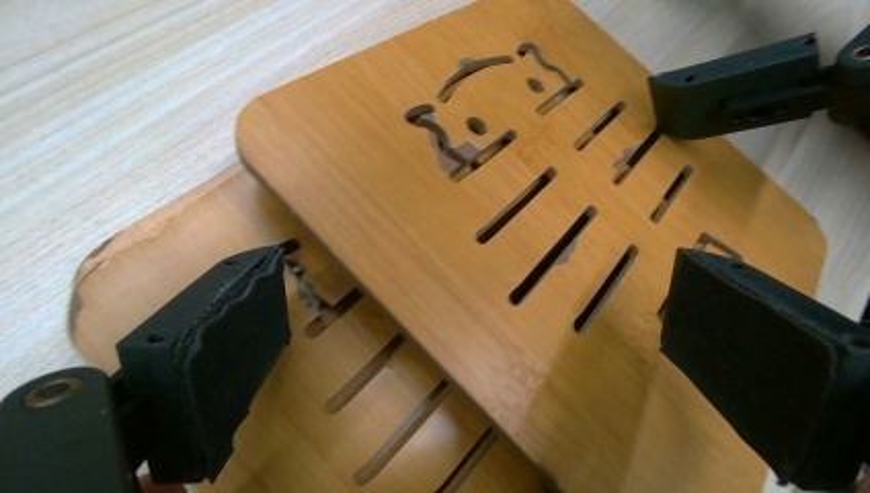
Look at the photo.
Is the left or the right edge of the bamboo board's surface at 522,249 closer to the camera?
the left edge
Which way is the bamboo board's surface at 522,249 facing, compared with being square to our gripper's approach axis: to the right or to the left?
to the right
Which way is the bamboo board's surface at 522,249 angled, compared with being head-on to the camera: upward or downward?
upward
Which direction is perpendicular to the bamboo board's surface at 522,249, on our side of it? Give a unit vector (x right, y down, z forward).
x=0.32, y=-0.39, z=-0.86
